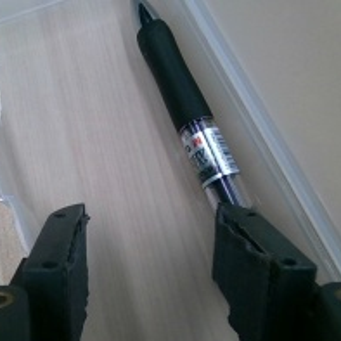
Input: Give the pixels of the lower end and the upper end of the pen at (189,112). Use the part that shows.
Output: (234,212) and (139,3)
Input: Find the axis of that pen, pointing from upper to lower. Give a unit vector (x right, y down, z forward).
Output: (0.37, 0.88, -0.31)
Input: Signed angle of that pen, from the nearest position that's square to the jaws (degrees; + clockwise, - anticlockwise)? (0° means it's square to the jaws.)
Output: -23
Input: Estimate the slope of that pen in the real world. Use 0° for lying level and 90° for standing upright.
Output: 0 deg
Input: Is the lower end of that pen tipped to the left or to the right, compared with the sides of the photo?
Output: Right
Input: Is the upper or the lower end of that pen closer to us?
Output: Lower
